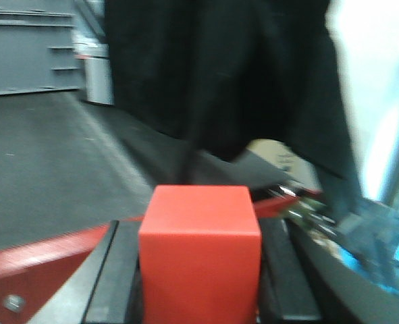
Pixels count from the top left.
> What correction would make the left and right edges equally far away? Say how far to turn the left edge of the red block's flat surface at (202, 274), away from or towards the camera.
Turn it 2 deg away from the camera
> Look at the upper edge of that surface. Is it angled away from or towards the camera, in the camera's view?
Towards the camera
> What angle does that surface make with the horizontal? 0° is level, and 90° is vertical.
82 deg
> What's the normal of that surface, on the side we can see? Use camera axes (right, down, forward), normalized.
[0.03, 0.31, -0.95]
